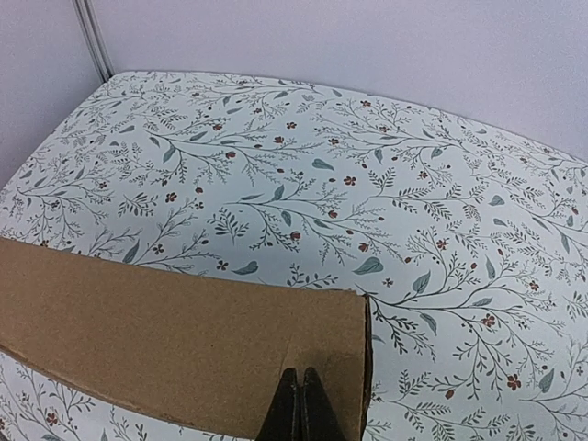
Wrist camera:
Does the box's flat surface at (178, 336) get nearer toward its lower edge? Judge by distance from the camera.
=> yes
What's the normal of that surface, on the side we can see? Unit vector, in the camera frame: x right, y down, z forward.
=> (0.04, -0.72, -0.69)
